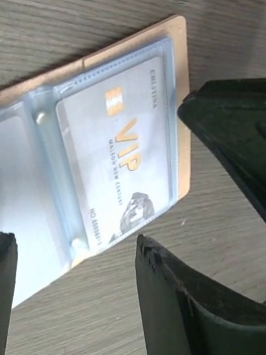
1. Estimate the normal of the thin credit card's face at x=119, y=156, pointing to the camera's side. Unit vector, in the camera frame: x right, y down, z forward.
[0.64, 0.42, -0.64]
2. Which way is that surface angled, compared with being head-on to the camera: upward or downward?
Down
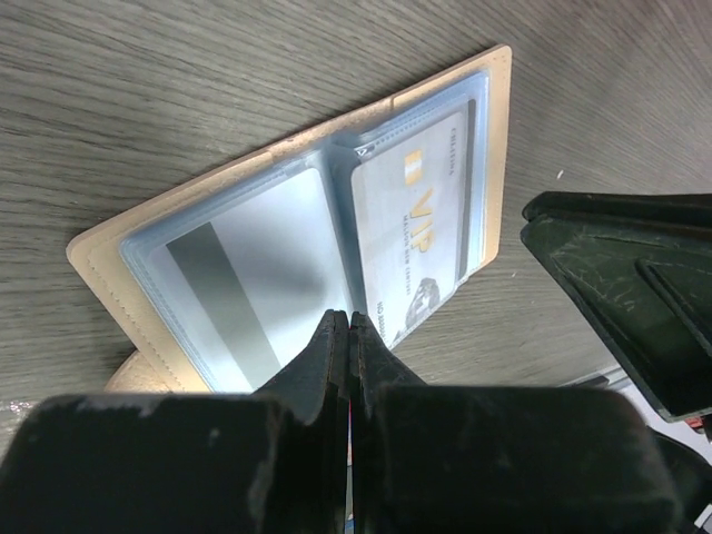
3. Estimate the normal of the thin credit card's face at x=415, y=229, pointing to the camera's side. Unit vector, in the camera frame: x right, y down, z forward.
[0.67, 0.40, -0.63]
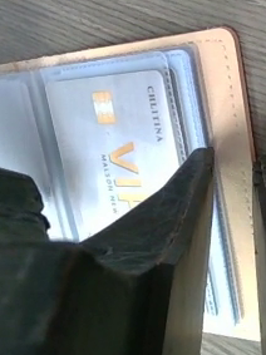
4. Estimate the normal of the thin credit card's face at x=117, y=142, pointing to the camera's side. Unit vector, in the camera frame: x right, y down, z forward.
[-0.64, 0.30, -0.71]
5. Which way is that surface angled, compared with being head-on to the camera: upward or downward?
Down
